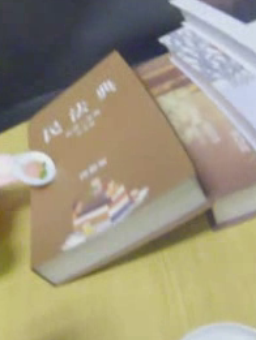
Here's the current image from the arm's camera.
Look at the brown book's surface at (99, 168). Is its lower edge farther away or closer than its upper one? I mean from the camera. closer
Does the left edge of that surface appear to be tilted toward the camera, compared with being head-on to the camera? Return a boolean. false
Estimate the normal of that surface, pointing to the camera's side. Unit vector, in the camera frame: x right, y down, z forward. x=-0.54, y=-0.60, z=-0.59
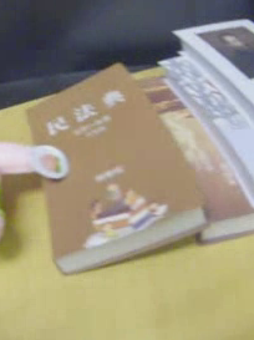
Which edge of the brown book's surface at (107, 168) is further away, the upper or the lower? the upper edge
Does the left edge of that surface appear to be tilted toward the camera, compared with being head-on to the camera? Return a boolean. false
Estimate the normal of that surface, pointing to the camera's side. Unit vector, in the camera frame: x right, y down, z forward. x=-0.29, y=-0.63, z=-0.72
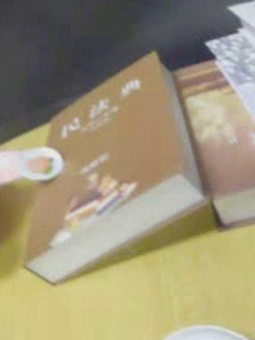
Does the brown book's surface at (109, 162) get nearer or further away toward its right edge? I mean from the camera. nearer
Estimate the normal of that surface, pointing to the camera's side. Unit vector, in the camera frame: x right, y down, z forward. x=-0.63, y=-0.62, z=-0.47
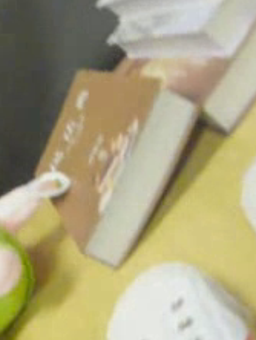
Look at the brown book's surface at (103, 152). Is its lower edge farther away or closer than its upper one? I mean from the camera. closer
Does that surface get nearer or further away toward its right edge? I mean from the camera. nearer
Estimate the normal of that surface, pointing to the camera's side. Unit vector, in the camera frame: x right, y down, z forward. x=-0.83, y=-0.43, z=-0.36
